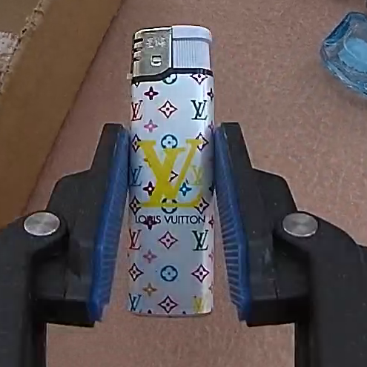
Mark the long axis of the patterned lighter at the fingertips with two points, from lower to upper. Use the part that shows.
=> 165,317 and 177,25
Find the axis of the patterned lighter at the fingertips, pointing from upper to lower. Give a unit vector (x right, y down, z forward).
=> [-0.03, 1.00, 0.00]
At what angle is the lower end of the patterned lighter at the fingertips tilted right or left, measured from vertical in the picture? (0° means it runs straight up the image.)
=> 2 degrees left
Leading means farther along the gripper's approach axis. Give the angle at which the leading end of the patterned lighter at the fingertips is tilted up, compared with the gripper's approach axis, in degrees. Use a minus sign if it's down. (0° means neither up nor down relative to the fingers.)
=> 55
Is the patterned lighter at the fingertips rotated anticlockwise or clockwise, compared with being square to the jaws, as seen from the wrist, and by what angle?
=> 3 degrees clockwise
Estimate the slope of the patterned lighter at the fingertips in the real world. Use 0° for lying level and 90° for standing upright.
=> 10 degrees
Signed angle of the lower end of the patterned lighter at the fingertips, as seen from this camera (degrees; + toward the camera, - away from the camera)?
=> 2
